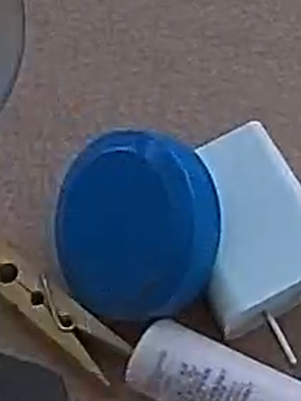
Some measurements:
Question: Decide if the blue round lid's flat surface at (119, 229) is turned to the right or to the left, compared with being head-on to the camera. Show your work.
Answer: Normal (right, down, forward): [-0.65, -0.04, -0.76]
Result: Left.

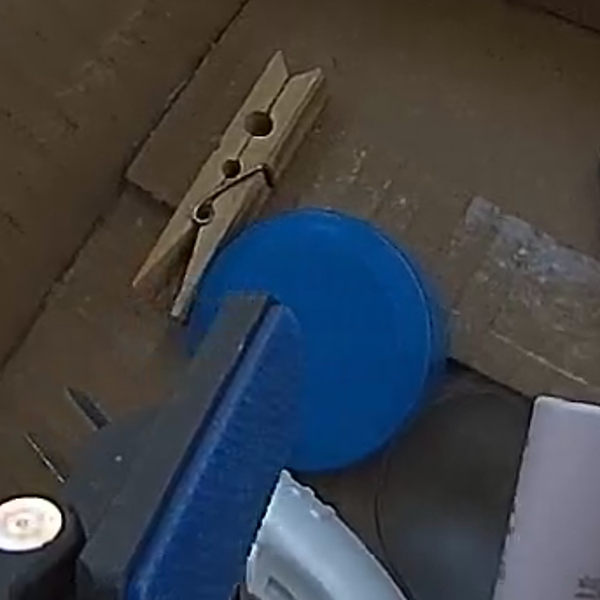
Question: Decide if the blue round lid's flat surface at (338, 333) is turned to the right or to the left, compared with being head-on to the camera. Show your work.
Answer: Normal (right, down, forward): [-0.36, -0.17, -0.92]
Result: Left.

